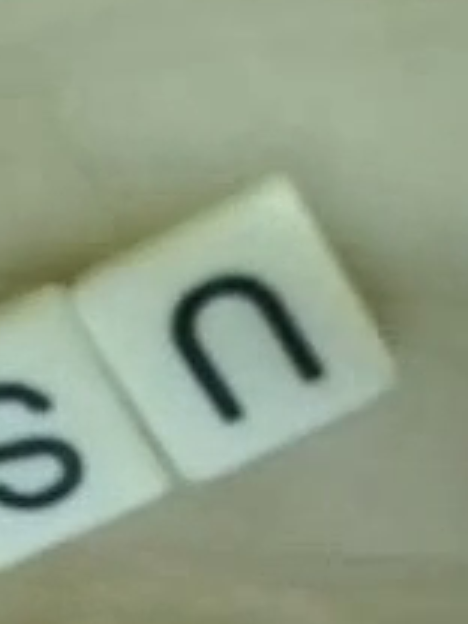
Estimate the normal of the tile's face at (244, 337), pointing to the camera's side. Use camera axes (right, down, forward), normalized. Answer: (0.06, 0.40, -0.91)
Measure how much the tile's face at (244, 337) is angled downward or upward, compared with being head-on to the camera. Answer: 24° down
